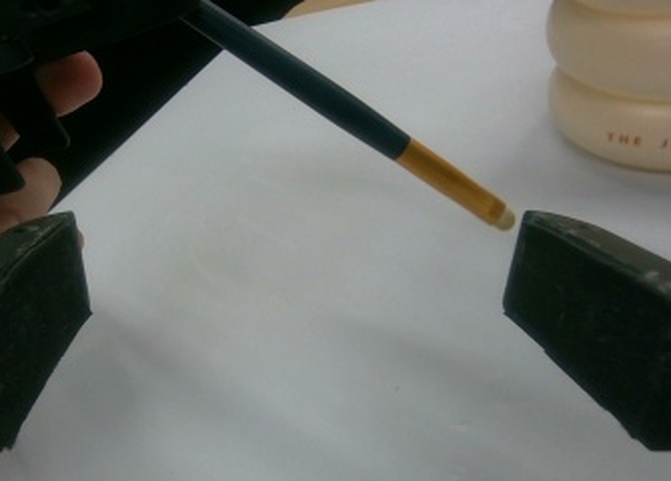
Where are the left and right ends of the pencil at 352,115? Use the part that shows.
191,9 and 514,224
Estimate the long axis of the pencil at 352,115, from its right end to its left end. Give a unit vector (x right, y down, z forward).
[-0.81, -0.48, -0.33]
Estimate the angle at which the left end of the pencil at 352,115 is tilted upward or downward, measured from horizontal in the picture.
34° upward
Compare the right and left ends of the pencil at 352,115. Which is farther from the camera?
the right end
